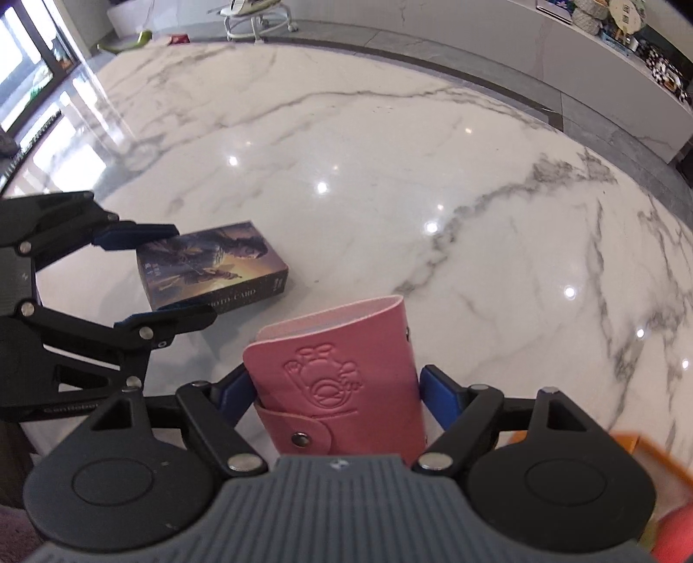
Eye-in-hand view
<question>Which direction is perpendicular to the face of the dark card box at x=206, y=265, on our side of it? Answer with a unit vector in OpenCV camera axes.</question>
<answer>x=0.31, y=-0.69, z=-0.66</answer>
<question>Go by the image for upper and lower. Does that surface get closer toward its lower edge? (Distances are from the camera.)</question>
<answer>Yes.</answer>
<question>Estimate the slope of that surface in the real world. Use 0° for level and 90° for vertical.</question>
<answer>32 degrees.</answer>
